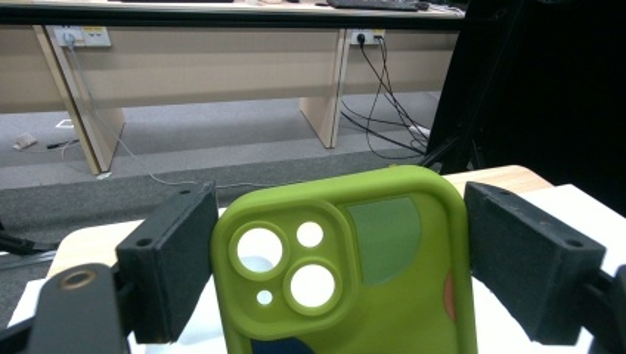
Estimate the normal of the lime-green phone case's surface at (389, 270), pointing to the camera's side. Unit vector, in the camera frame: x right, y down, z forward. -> [0.02, 0.11, -0.99]
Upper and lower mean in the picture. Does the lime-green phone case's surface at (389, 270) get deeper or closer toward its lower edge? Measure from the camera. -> deeper
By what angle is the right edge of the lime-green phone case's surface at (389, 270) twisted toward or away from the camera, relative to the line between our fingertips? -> away by 1°
